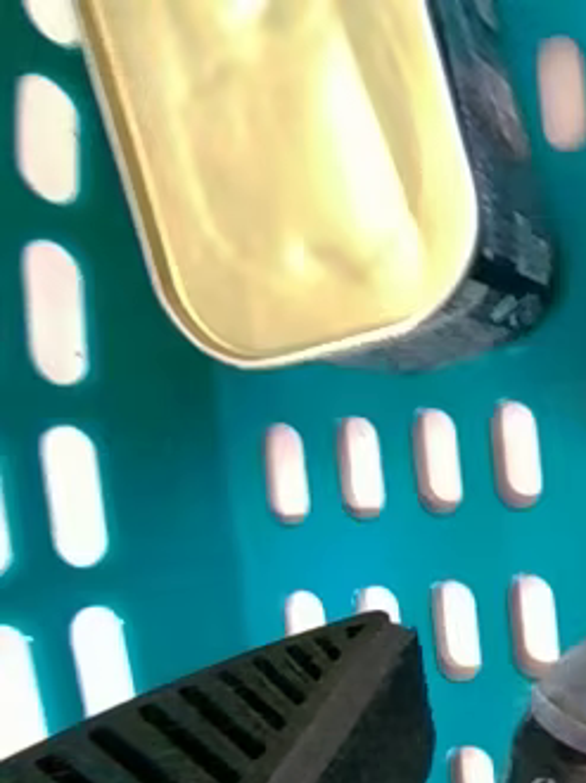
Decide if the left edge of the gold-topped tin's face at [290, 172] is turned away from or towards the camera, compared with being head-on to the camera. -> Away.
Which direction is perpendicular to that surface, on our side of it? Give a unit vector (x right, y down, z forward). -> (-0.50, -0.05, -0.87)
